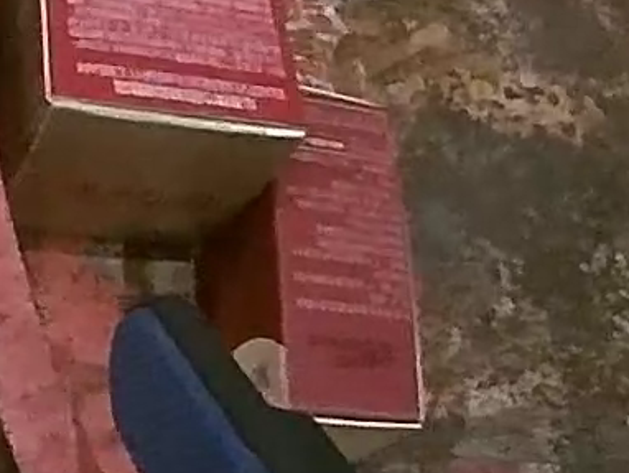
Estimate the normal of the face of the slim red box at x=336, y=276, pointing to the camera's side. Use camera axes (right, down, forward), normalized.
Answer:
[0.48, -0.43, -0.77]
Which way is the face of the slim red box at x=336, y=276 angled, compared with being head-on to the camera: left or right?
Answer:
right
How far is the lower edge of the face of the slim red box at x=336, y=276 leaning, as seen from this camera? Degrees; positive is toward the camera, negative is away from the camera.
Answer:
27
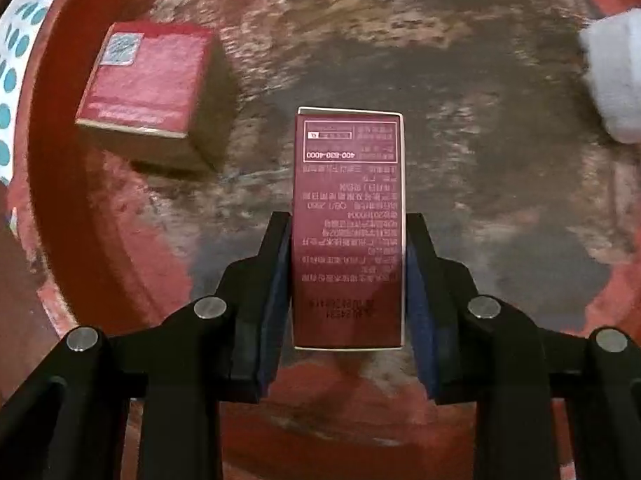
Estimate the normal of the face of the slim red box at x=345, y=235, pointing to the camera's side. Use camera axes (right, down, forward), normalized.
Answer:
[0.06, 0.00, -1.00]
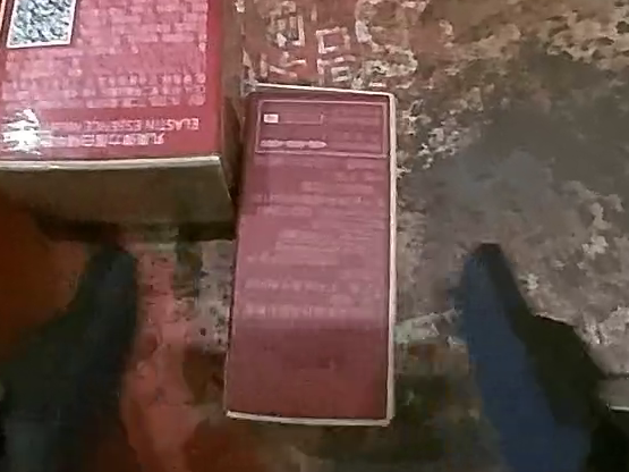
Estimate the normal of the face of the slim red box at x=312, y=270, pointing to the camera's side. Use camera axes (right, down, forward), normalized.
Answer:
[-0.03, -0.26, -0.97]
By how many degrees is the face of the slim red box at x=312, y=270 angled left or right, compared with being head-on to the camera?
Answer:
2° left
